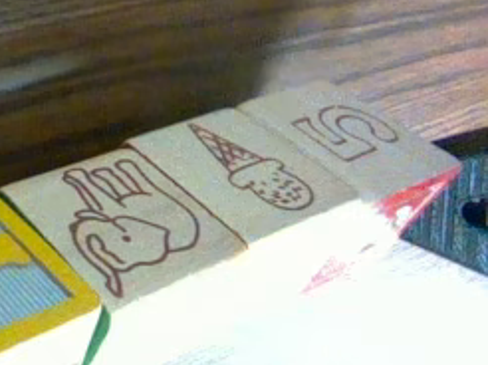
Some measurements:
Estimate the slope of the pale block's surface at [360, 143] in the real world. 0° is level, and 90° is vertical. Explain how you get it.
Normal (right, down, forward): [0.44, -0.69, -0.57]
Up: [0.81, 0.34, -0.49]
Result: 67°
